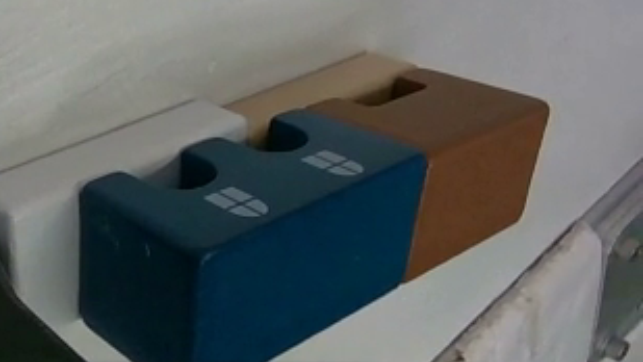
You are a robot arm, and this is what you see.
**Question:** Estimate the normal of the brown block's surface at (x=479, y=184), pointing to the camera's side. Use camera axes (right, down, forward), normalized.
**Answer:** [0.79, 0.36, -0.50]

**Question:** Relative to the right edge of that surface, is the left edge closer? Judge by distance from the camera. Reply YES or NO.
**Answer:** YES

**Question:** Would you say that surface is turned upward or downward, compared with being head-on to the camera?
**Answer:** Downward.

